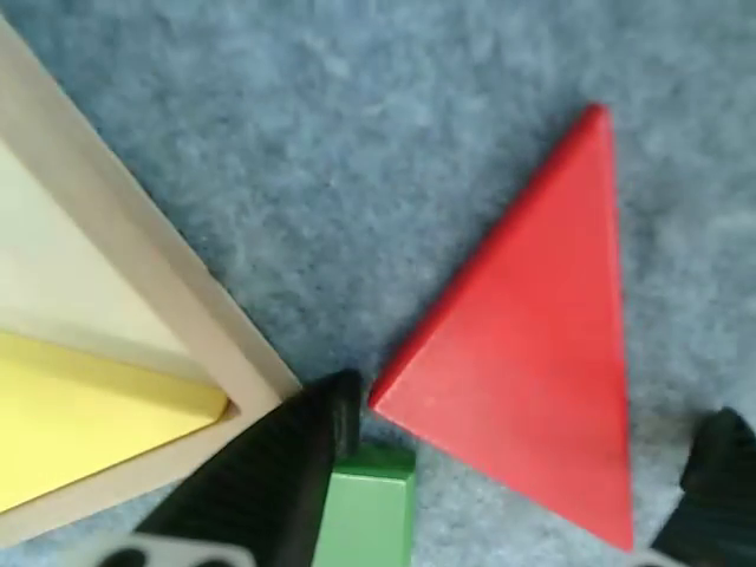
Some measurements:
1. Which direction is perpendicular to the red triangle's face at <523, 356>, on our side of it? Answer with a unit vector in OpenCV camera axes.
[-0.14, 0.48, -0.87]
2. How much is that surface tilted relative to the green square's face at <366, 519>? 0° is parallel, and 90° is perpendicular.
2°
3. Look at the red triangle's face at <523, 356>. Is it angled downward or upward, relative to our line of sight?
down
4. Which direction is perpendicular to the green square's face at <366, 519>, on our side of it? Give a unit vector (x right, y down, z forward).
[-0.11, 0.49, -0.86]
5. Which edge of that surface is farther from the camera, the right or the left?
left
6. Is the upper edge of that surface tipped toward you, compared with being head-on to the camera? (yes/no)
yes
